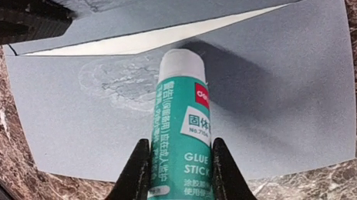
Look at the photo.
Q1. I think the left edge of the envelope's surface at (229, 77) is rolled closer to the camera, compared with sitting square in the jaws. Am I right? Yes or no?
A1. No.

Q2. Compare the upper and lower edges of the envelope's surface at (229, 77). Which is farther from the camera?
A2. Lower.

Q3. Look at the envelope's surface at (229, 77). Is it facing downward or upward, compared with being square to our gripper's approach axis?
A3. Up.

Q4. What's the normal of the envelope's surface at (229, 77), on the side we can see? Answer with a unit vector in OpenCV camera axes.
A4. x=-0.27, y=0.34, z=-0.90

